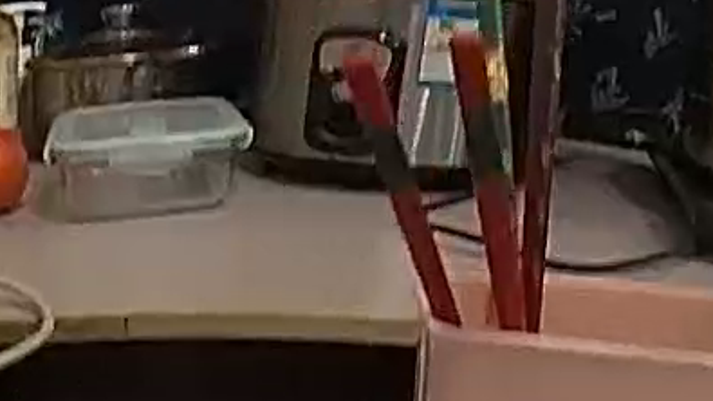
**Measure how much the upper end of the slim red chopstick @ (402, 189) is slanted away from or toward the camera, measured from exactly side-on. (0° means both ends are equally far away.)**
23 degrees toward

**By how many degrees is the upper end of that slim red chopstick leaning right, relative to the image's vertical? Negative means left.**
-19

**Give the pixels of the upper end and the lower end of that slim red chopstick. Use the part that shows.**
(353, 52) and (450, 328)

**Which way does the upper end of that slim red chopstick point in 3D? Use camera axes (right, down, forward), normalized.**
(-0.33, -0.87, -0.38)

